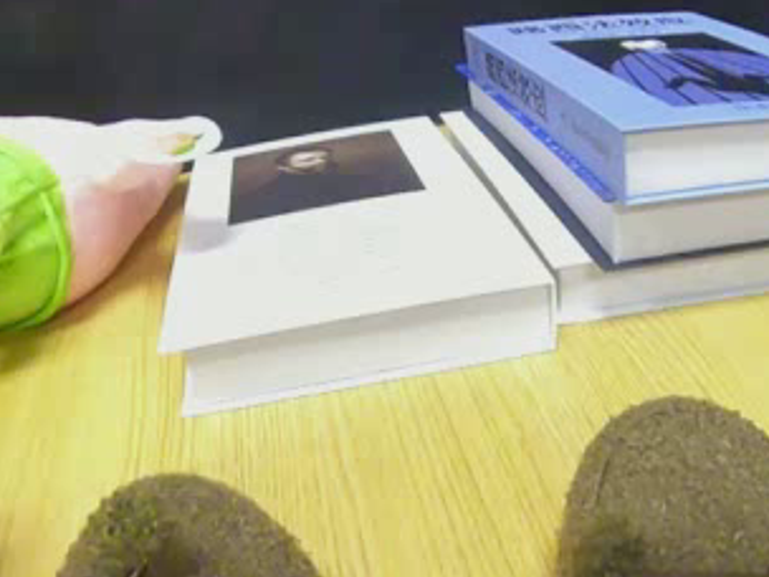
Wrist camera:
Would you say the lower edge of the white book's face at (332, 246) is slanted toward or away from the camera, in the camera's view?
Toward the camera
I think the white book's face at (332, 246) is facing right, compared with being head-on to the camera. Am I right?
No
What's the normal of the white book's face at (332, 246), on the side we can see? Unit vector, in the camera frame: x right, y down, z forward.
[-0.14, -0.85, -0.51]
